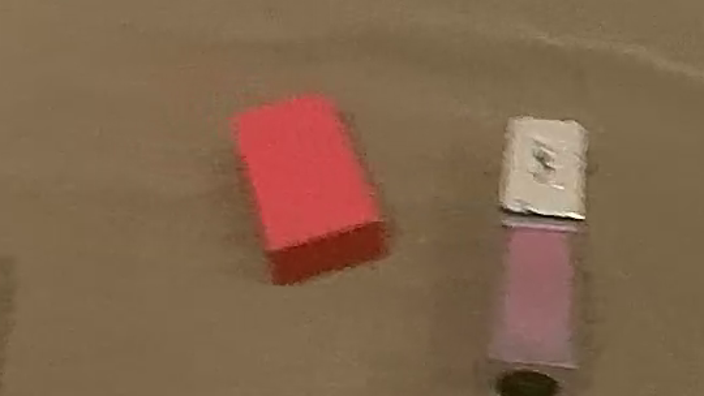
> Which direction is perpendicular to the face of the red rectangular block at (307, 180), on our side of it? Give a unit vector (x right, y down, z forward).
(-0.13, -0.66, -0.74)
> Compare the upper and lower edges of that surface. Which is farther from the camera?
The upper edge
